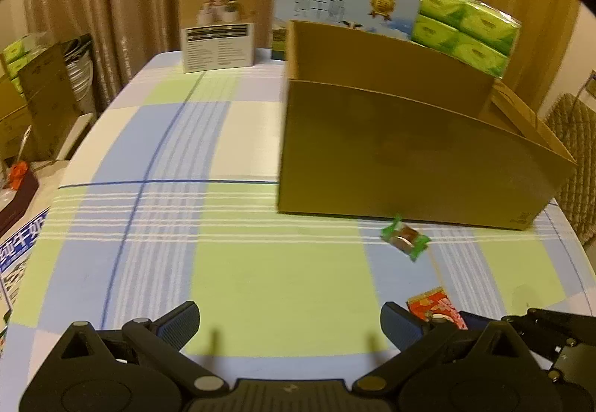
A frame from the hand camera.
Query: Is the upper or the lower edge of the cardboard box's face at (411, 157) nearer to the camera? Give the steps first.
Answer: Normal (right, down, forward): [0.02, 0.76, -0.65]
Result: The upper edge
